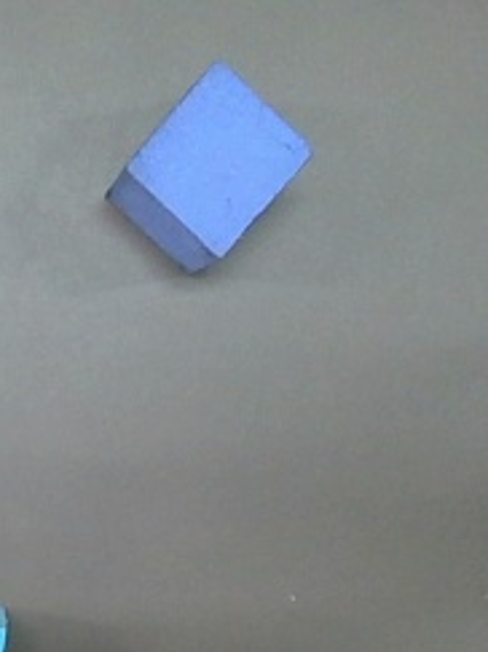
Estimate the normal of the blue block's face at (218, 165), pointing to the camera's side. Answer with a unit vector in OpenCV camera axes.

x=0.23, y=-0.05, z=-0.97

